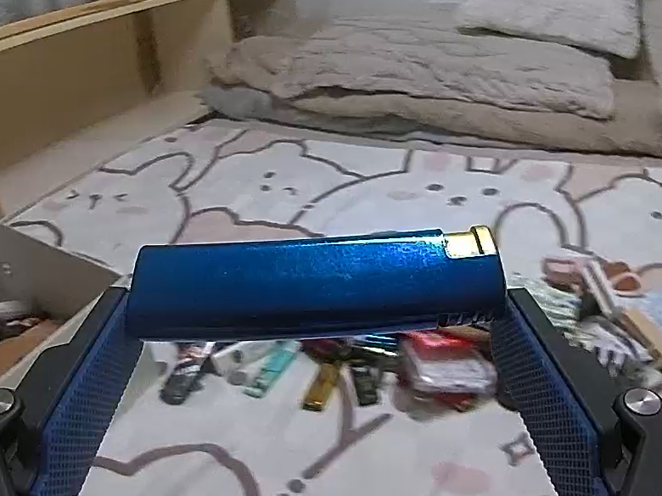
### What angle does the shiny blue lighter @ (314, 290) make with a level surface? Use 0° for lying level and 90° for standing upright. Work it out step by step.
Ends: left (124, 298); right (504, 269)
Axis, right to left (right, down, forward): (-1.00, 0.08, 0.00)
Up: (-0.07, -0.87, -0.49)
Result: 0°.

